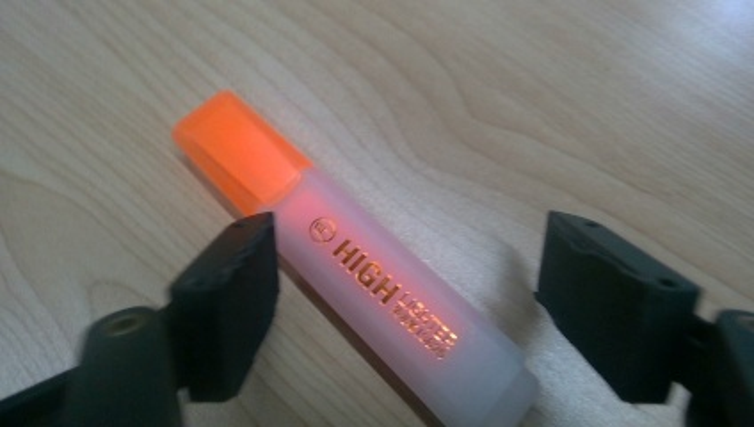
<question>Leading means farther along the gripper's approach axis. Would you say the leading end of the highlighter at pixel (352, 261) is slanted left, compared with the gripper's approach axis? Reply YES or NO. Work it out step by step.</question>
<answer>Ends: left (195, 107); right (517, 421)
Axis, right to left (right, down, forward): x=-0.72, y=-0.65, z=0.26
Fingers: x=-0.01, y=-0.31, z=0.95
Result: YES</answer>
